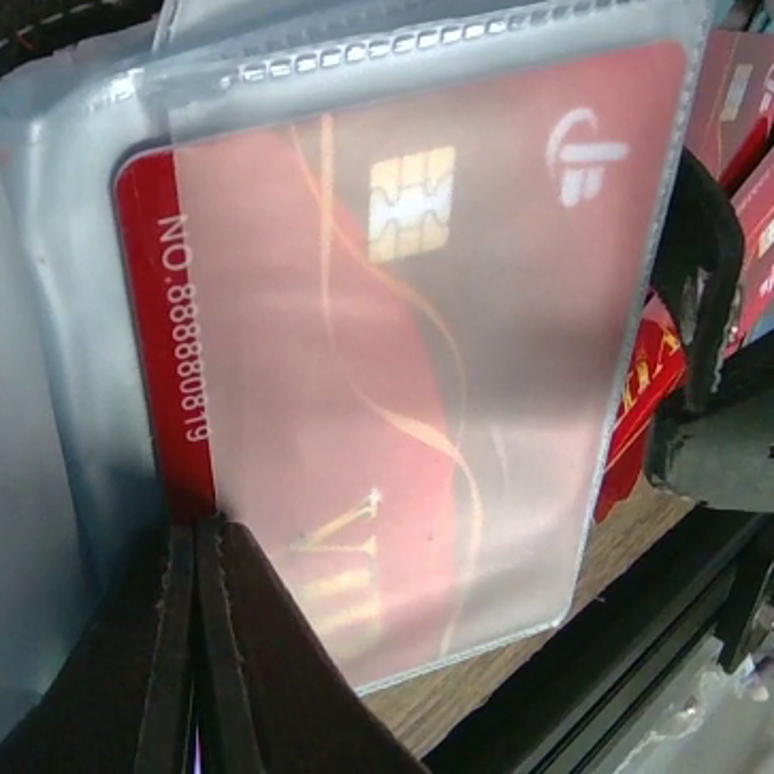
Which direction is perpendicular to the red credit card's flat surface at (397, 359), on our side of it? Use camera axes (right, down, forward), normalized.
(0.43, 0.61, -0.67)

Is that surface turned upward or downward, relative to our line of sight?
Downward

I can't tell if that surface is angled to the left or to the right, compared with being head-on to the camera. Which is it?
To the right

